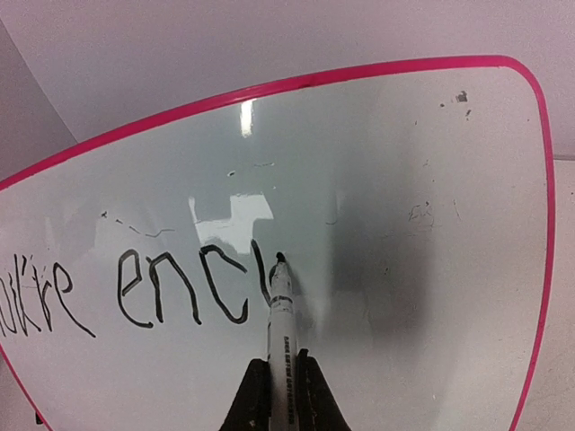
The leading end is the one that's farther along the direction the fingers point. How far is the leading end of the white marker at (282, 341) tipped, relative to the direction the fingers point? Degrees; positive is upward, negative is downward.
-5
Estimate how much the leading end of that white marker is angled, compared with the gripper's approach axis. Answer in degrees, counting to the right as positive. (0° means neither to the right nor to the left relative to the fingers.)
0
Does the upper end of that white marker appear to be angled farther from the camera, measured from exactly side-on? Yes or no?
yes
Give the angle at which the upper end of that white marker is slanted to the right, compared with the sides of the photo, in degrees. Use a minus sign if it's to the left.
-1
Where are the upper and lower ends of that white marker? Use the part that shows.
(280, 252) and (283, 430)
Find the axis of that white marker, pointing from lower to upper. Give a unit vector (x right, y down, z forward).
[-0.03, -0.35, 0.94]
